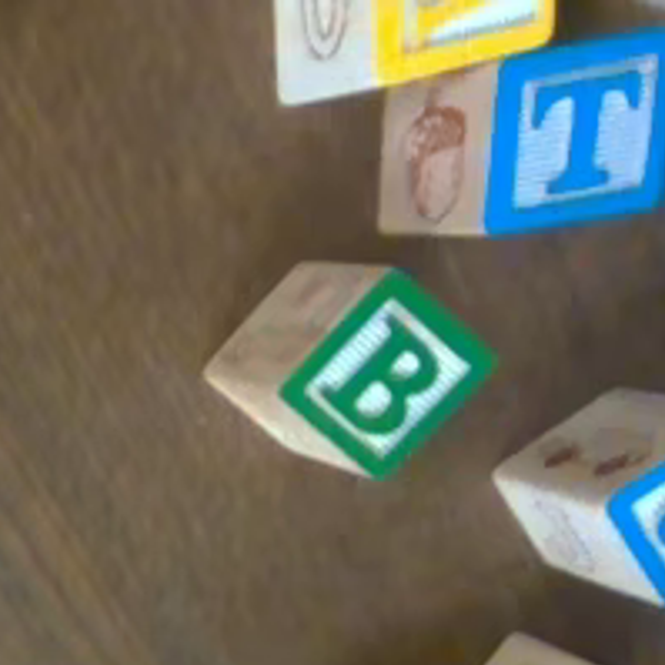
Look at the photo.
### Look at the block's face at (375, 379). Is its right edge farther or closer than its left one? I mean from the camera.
Farther

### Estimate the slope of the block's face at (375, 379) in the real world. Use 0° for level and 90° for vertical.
2°

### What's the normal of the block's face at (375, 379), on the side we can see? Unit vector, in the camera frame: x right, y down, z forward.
(0.49, 0.09, -0.86)

